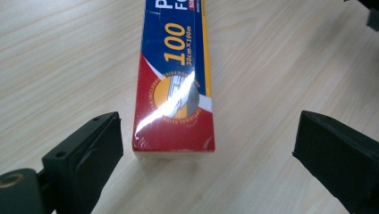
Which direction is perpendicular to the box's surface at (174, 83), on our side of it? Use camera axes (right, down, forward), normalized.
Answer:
(0.15, -0.31, -0.94)
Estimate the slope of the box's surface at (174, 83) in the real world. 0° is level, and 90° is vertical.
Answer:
3°
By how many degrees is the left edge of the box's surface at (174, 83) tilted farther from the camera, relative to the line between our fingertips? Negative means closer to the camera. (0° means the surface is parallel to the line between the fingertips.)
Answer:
-9
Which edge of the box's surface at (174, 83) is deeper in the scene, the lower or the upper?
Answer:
upper
